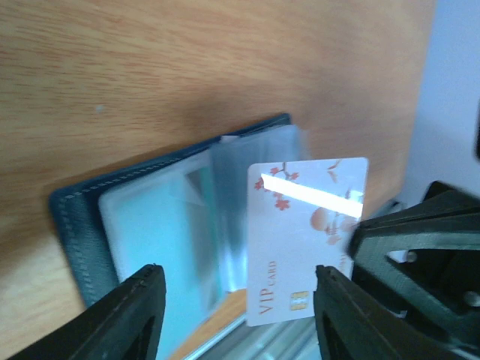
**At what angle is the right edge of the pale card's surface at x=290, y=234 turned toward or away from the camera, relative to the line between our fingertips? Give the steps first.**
Normal (right, down, forward): [0.17, 0.29, -0.94]
Line between the fingertips: [1.00, 0.01, -0.01]
Result: 10° away

